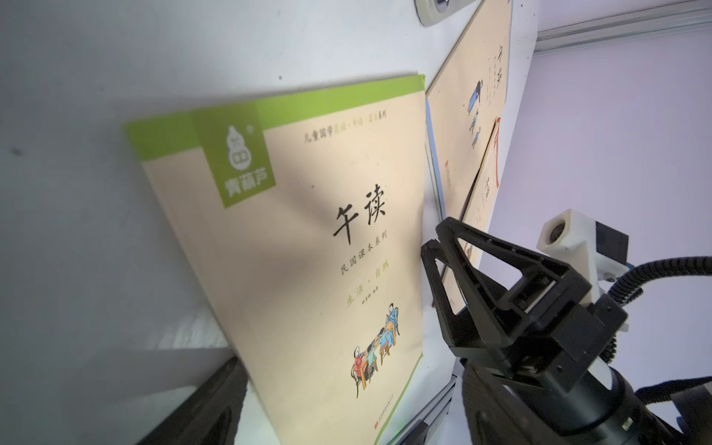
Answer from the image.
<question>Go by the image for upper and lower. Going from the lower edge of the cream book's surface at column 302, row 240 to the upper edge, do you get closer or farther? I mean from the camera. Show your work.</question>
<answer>Normal (right, down, forward): (0.79, 0.20, -0.58)
Result: Closer.</answer>
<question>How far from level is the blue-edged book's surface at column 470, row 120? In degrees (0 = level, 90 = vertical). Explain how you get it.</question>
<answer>Normal (right, down, forward): (0.80, 0.20, -0.56)
Up: (0.78, 0.21, -0.58)
Result: 2°.</answer>
